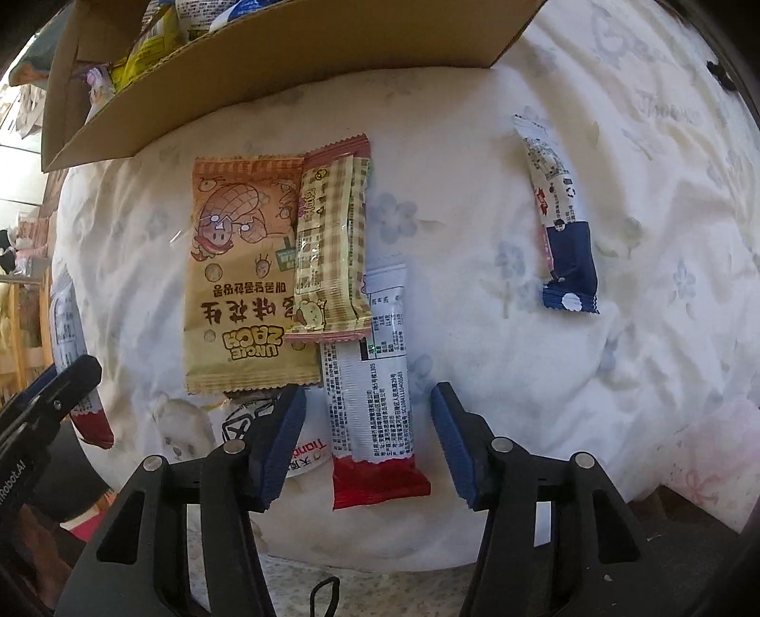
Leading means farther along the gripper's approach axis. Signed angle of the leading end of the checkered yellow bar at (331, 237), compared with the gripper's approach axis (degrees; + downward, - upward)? -65
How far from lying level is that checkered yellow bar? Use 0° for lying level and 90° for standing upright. 10°
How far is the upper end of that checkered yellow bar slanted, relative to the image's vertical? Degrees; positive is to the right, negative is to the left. 1
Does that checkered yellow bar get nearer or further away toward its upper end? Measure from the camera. further away
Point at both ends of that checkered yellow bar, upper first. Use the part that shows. (334, 133) and (331, 342)
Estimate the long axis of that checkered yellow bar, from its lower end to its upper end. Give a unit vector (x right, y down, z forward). (-0.04, -0.98, 0.20)
